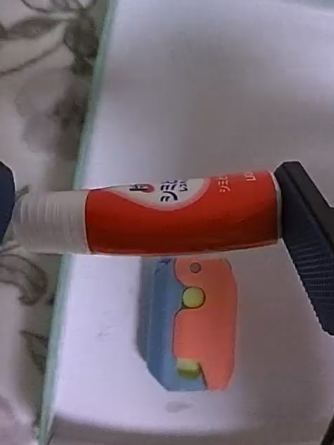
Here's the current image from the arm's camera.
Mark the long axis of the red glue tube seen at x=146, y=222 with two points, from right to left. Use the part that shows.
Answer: x=280, y=211 and x=12, y=222
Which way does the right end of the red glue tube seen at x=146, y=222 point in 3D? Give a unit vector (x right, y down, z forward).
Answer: x=0.98, y=-0.05, z=-0.17
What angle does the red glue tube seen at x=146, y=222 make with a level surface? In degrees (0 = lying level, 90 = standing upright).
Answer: 17 degrees
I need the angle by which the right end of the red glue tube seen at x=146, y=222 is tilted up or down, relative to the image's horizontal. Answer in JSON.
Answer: {"direction": "up", "degrees": 2}
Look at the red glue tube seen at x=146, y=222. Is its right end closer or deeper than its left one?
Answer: closer
